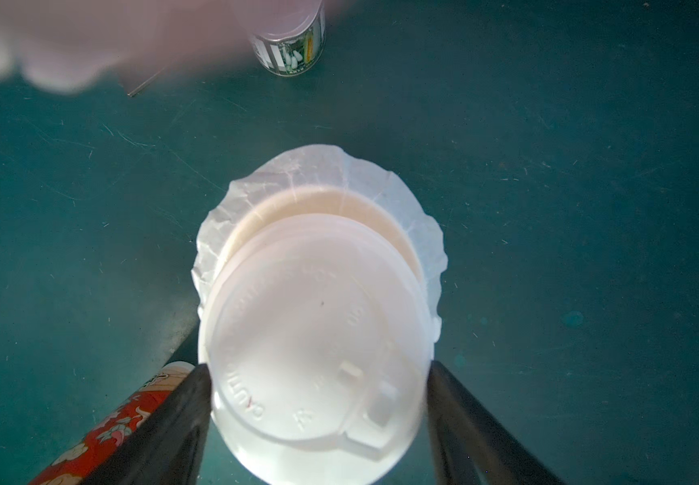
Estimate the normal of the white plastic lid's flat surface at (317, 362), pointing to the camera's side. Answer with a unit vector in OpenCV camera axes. (0.10, -0.09, -0.99)
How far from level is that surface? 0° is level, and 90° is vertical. 11 degrees.
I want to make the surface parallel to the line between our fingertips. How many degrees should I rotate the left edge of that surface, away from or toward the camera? Turn it toward the camera by 2 degrees.
